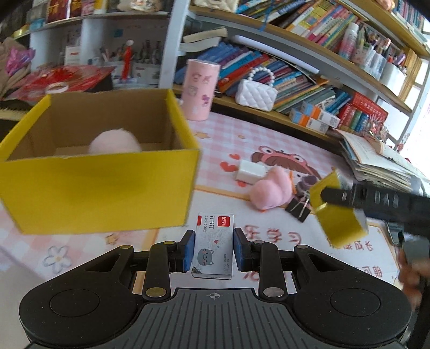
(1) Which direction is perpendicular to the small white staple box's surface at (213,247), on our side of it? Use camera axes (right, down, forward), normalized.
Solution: (-0.01, -0.58, -0.81)
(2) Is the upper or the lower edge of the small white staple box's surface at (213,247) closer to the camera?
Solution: lower
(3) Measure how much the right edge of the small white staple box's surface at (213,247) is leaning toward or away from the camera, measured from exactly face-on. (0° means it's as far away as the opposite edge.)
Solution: toward by 1 degree
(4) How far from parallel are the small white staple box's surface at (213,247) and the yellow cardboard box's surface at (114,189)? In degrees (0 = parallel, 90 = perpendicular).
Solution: 79 degrees
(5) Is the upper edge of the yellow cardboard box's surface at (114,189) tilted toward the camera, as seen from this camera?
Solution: yes
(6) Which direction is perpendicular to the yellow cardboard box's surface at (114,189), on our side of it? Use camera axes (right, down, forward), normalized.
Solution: (0.32, 0.65, -0.69)
